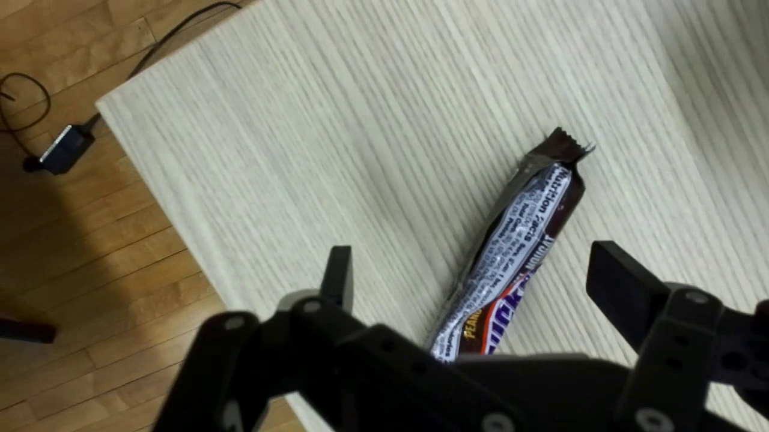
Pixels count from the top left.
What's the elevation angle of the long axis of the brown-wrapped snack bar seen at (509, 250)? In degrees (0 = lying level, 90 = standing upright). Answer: 1°
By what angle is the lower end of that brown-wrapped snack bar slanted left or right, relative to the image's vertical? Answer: left by 27°
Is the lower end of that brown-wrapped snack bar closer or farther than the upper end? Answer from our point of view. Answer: farther
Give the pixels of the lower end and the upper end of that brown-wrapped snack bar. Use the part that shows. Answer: (450, 366) and (569, 131)
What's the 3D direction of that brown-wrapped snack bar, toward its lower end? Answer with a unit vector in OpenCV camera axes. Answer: x=-0.40, y=0.90, z=0.19
